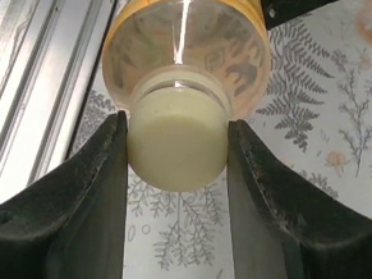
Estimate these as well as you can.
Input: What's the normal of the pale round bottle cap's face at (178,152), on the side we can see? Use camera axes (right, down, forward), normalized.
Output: (-0.02, 0.56, -0.83)
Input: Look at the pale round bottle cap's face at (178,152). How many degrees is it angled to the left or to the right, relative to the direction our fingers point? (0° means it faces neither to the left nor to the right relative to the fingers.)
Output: To the left by 1 degree
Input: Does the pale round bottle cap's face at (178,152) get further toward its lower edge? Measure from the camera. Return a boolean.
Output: True
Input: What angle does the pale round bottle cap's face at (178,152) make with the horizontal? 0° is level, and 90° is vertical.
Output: 52 degrees
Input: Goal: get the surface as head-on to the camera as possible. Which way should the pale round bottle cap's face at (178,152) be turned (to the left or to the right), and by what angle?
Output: Turn it to the right by 2 degrees
